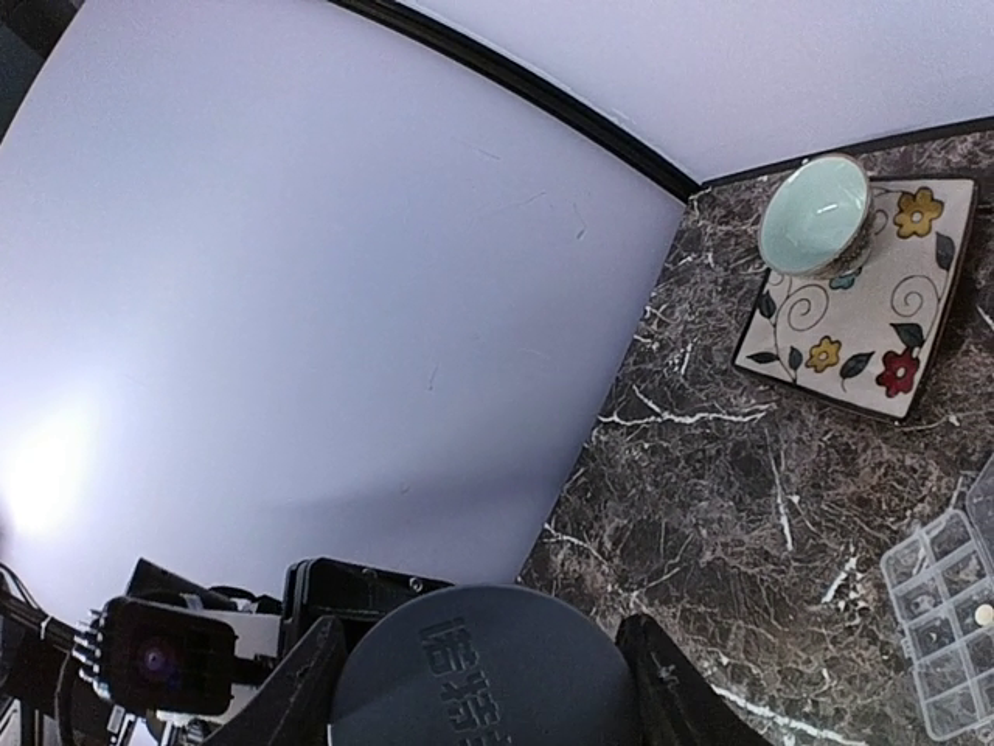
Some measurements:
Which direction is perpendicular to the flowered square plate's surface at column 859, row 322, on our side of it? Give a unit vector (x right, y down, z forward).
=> x=-0.85, y=-0.42, z=-0.31
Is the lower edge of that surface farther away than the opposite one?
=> Nope.
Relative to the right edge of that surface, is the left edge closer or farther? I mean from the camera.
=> Farther.
